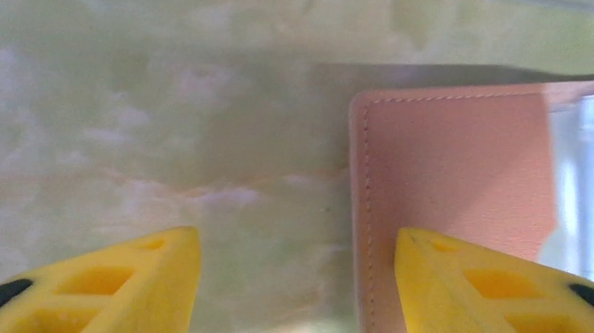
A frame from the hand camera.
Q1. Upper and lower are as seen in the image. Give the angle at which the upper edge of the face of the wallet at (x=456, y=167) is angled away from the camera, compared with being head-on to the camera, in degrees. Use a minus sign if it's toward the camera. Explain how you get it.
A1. Normal (right, down, forward): [0.18, 0.16, -0.97]
Result: -10

